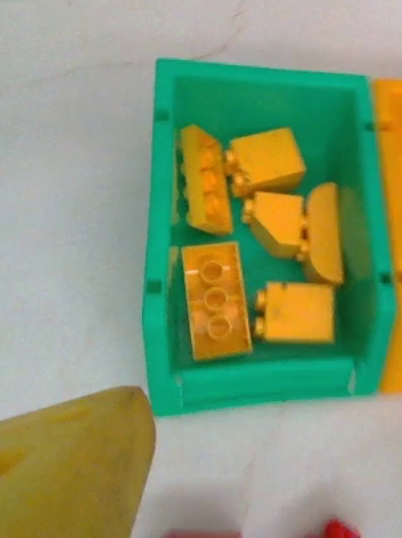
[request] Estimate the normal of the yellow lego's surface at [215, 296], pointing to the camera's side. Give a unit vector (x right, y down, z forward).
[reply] [-0.03, -0.25, -0.97]
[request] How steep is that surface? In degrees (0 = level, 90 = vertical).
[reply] 2 deg
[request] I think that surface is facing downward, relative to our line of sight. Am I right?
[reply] no
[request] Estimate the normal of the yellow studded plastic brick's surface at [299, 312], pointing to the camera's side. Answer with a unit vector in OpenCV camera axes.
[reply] [0.03, -0.22, -0.97]
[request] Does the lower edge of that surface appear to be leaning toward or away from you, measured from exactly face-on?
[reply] toward
